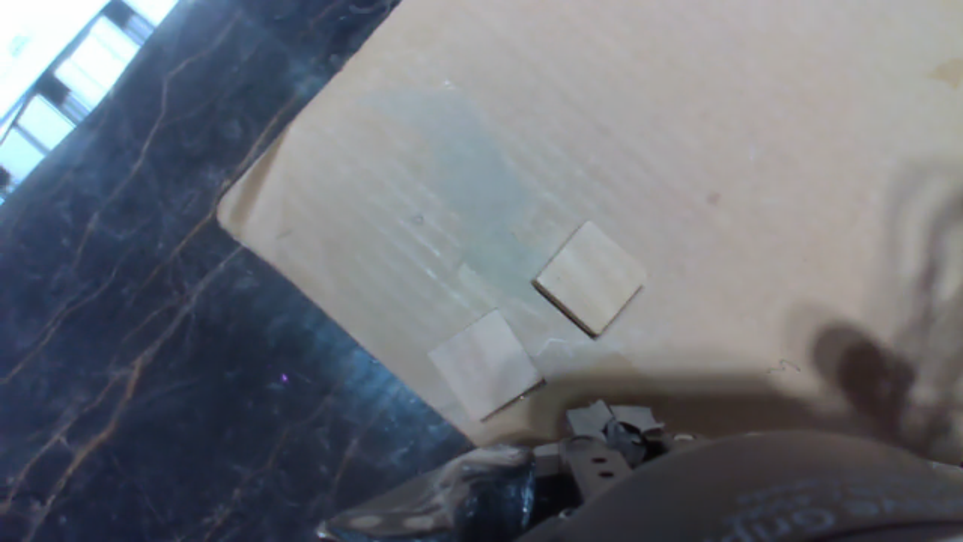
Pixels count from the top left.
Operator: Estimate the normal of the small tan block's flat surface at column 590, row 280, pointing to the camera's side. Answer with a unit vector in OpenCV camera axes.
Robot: [-0.01, -0.05, -1.00]
